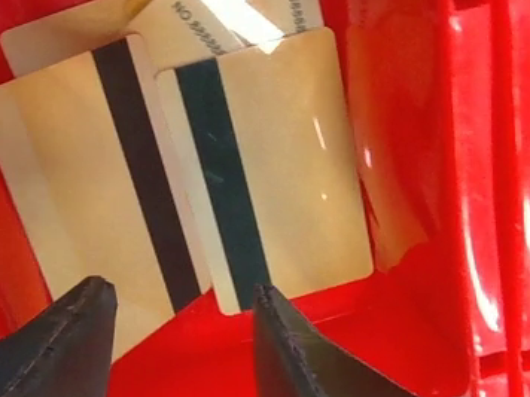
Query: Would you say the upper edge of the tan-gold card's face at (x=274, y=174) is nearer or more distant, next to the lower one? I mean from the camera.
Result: nearer
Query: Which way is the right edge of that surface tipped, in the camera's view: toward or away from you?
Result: away
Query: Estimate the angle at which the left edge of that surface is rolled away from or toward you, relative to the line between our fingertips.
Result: toward by 7°
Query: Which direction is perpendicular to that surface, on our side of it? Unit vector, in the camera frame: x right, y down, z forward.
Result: [0.21, 0.33, -0.92]
